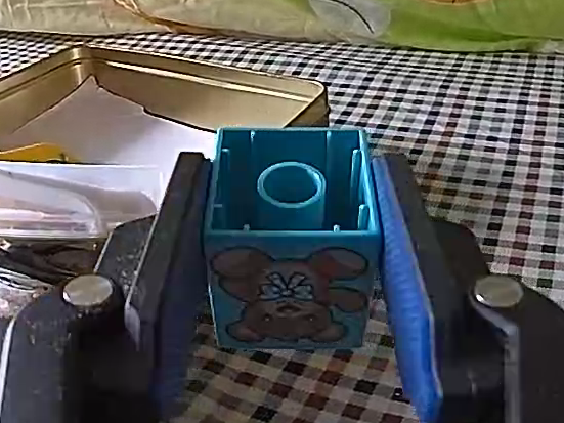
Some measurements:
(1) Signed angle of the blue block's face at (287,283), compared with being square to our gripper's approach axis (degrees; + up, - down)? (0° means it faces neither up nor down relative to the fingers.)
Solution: -9
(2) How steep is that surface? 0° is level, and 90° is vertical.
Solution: 83°
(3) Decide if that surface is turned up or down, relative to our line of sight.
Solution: down
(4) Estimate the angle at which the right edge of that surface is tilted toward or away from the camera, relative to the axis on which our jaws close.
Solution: toward by 2°
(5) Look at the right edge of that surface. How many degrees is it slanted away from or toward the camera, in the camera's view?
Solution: toward by 3°
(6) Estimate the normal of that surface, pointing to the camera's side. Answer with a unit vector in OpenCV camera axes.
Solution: (-0.04, 0.68, -0.73)
